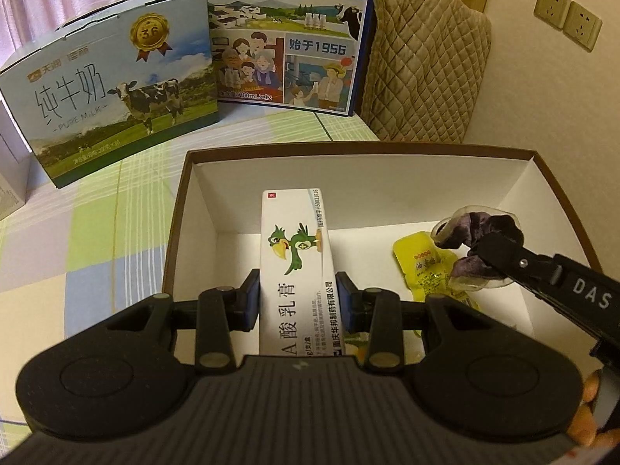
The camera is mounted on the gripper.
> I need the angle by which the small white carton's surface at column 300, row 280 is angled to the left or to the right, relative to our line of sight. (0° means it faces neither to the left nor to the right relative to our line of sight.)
0°
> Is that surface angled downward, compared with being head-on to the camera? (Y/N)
N
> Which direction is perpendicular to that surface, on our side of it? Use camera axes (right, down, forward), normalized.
[0.03, -0.57, -0.82]
